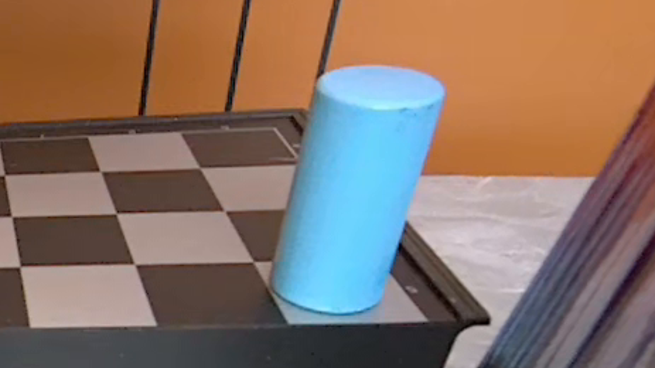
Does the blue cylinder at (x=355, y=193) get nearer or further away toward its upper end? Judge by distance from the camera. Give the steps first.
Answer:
Ends: upper (x=390, y=66); lower (x=322, y=312)
Axis, lower to upper (right, down, forward): [0.18, -0.90, -0.39]
Result: Nearer
